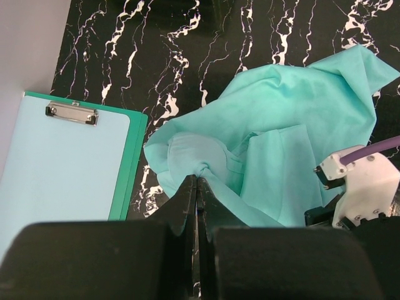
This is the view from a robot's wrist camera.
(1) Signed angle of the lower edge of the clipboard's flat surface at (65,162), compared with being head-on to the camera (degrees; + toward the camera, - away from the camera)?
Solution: 2
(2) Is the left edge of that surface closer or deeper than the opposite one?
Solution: Deeper.
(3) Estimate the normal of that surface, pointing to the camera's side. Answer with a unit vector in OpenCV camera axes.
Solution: [-0.14, -0.06, -0.99]
